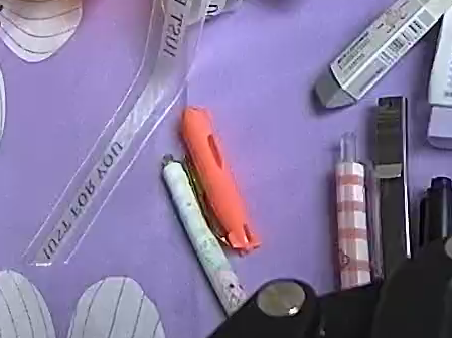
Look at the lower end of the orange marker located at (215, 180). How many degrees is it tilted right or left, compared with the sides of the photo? right by 21°
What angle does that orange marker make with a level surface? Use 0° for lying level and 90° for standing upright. 3°
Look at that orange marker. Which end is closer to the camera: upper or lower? lower
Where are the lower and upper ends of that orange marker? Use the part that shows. (246, 253) and (188, 105)
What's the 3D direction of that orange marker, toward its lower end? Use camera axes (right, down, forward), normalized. x=0.31, y=0.80, z=-0.52
